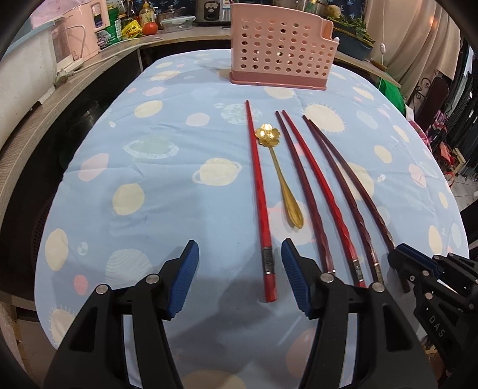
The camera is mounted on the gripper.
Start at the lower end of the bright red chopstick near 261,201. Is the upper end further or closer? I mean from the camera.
further
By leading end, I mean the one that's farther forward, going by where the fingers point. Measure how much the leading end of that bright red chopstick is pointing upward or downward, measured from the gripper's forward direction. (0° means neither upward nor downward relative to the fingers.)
upward by 43 degrees
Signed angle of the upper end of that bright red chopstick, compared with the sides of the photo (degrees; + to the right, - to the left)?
-7
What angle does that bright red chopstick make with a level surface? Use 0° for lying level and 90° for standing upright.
0 degrees
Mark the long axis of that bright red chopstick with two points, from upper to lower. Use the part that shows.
246,100 and 271,302
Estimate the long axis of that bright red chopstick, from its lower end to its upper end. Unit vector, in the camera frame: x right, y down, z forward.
(-0.05, -0.85, 0.52)
